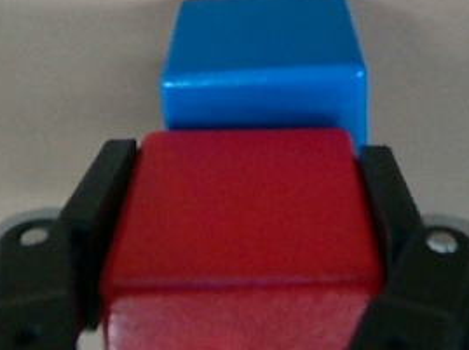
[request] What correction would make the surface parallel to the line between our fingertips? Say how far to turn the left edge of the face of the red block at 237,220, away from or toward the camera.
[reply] turn it 1 deg away from the camera
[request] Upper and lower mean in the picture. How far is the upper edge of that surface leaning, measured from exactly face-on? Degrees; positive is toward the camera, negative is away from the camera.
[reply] -46
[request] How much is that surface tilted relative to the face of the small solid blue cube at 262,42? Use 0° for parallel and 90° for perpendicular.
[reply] 3 deg
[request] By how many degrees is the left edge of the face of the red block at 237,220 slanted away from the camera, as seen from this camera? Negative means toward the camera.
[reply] 3
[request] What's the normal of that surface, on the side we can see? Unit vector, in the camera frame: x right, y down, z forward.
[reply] (-0.04, -0.76, -0.65)
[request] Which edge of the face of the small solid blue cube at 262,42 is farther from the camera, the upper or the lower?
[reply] upper
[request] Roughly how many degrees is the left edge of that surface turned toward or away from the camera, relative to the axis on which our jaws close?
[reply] 1 deg away
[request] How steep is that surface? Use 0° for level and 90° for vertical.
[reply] 88 deg
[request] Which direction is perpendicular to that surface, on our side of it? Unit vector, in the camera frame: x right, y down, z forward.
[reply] (-0.08, -0.77, -0.63)
